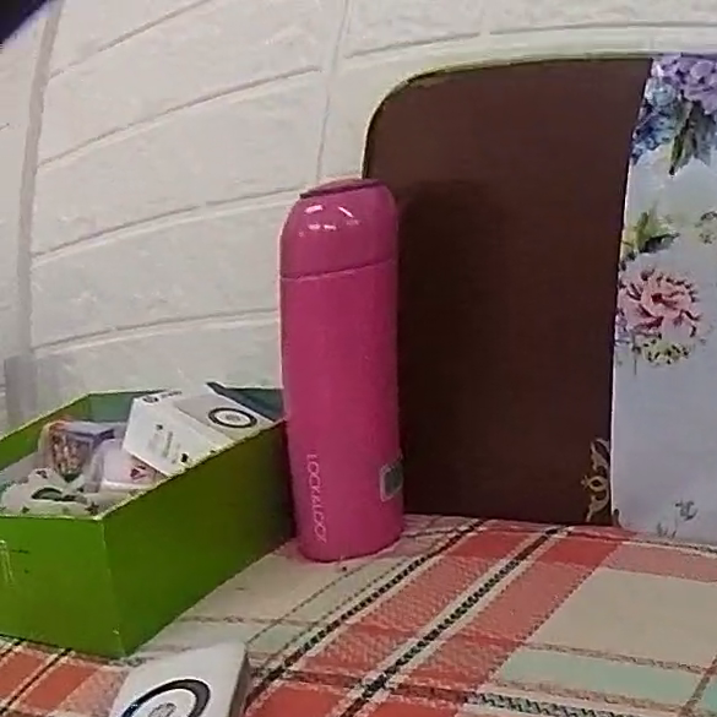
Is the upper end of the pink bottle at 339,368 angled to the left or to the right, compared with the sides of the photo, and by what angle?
left by 1°
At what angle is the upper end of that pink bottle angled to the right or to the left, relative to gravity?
right by 1°
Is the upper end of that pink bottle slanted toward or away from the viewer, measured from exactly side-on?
toward
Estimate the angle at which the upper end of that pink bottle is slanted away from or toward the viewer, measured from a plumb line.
0°
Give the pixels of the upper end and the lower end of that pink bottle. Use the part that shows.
344,180 and 353,557
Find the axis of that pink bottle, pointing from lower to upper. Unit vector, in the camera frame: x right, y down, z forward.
[-0.09, -0.98, -0.18]
